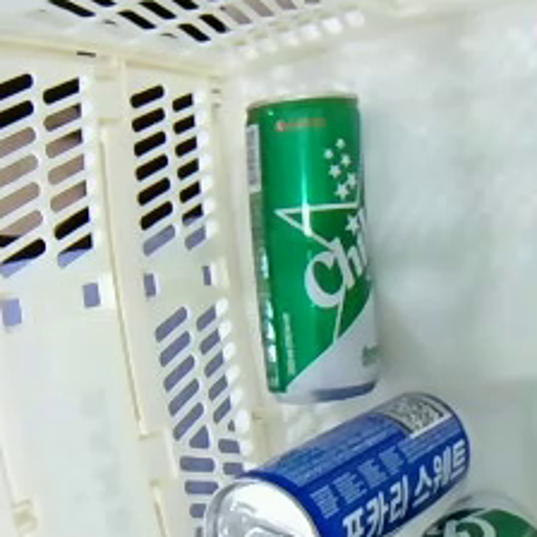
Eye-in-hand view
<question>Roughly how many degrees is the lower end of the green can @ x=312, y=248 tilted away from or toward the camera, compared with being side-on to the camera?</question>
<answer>Toward by 3 deg.</answer>
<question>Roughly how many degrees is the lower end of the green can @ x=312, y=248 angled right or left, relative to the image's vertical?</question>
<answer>Right by 4 deg.</answer>
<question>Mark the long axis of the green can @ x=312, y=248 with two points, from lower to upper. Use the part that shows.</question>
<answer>x=325, y=400 and x=305, y=96</answer>
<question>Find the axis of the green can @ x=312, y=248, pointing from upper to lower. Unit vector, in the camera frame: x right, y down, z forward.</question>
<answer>x=0.09, y=1.00, z=-0.03</answer>
